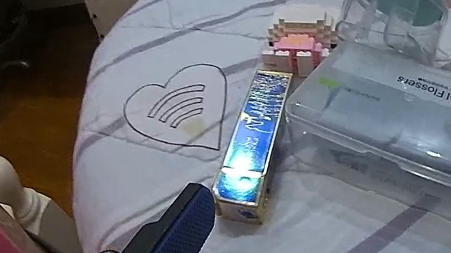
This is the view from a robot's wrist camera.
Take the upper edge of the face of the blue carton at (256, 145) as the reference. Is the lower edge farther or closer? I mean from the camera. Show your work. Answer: Normal (right, down, forward): [-0.16, -0.68, -0.72]
Result: closer
